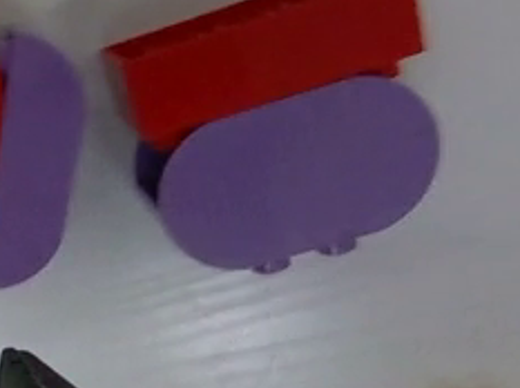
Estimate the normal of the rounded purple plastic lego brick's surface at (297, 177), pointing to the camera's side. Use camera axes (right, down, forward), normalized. [0.30, 0.25, -0.92]
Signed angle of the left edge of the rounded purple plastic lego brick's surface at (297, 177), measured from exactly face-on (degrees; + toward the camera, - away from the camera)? 20
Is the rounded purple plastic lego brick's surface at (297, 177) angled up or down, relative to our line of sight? down
